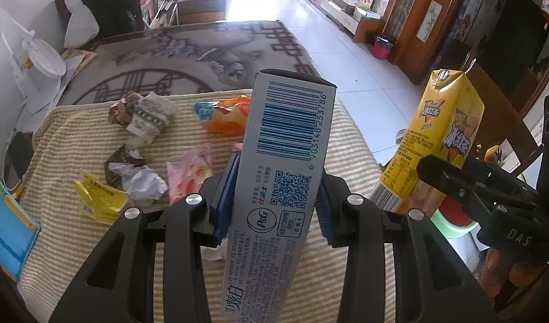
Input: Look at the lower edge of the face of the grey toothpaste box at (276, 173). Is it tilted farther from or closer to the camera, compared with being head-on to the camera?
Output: Farther.
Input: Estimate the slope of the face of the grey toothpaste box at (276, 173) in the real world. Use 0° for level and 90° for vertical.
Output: 40°.
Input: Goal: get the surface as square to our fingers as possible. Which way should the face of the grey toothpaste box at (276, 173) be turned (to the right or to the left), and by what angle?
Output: 0°.
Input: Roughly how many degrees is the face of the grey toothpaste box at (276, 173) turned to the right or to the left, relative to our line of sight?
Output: Right by 1°.
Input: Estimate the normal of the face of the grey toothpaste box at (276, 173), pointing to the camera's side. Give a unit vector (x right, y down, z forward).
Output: (0.01, 0.18, -0.98)
